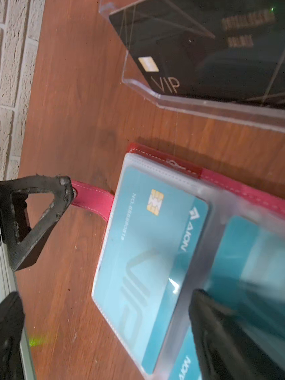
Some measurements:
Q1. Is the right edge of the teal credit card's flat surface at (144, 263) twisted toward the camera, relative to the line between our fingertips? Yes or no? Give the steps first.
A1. Normal (right, down, forward): (-0.70, -0.05, -0.71)
Line between the fingertips: (0.99, -0.01, 0.17)
Result: yes

